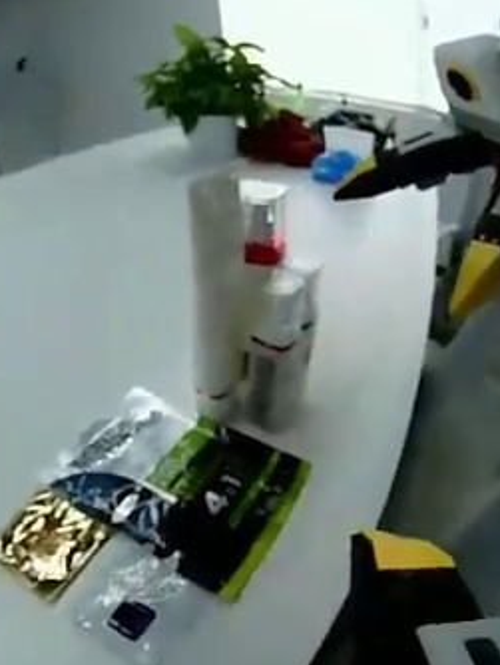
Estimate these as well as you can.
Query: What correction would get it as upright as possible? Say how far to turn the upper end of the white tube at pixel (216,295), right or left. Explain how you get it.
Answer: Ends: upper (212,172); lower (215,418)
Axis, lower to upper (right, down, forward): [0.05, -0.83, -0.55]
Up: [0.06, -0.82, -0.57]
Result: 0°.
